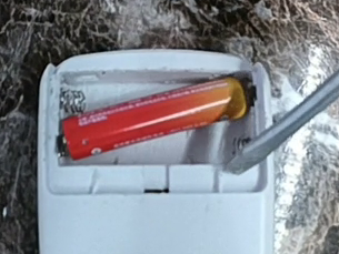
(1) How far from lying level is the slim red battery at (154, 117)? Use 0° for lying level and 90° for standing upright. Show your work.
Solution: Ends: left (57, 143); right (252, 93)
Axis, right to left (right, down, forward): (-0.96, 0.25, -0.13)
Up: (0.10, -0.10, -0.99)
Result: 0°
